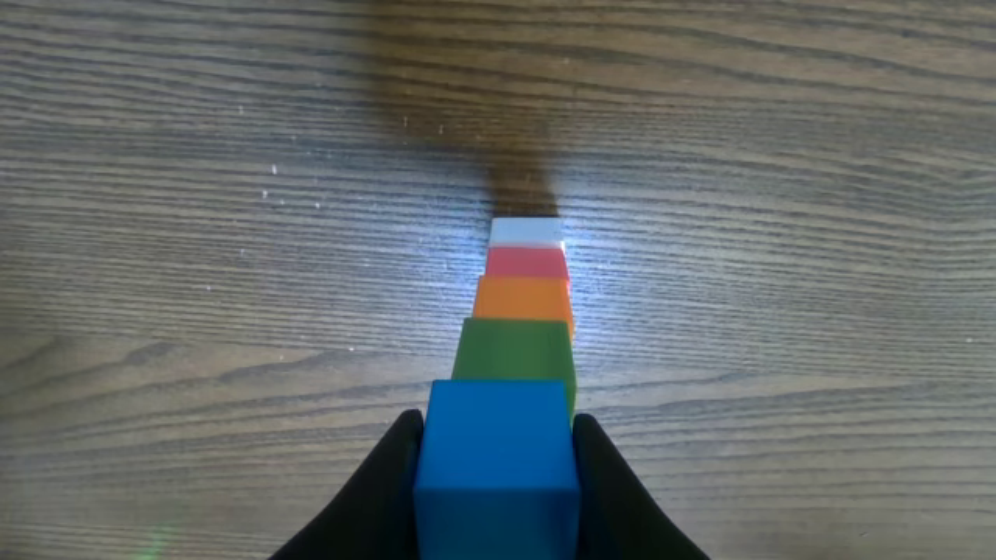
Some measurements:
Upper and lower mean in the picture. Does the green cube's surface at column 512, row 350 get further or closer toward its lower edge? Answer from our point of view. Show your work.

Normal (right, down, forward): (-0.03, -0.81, -0.58)
Result: closer

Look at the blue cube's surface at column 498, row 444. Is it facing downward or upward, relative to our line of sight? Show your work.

Normal (right, down, forward): (0.01, -0.85, -0.53)
Result: up

